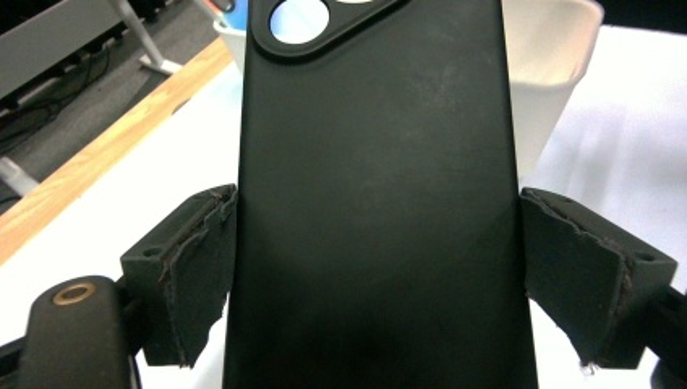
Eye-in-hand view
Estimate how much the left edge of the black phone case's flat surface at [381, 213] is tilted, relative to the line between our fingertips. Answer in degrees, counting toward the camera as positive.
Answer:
0
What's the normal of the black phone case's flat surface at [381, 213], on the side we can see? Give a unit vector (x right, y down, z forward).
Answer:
x=0.00, y=-0.17, z=-0.99
